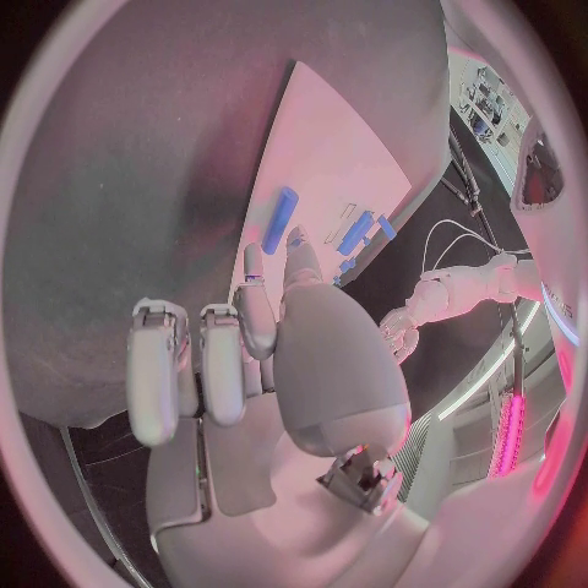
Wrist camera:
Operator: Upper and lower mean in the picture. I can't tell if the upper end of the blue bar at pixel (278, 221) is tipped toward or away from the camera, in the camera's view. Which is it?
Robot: toward the camera
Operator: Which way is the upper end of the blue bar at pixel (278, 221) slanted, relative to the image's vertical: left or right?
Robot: right
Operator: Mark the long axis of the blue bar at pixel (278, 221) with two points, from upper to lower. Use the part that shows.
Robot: (292, 190) and (266, 253)
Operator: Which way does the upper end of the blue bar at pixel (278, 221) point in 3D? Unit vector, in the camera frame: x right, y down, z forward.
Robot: (0.45, -0.53, -0.72)
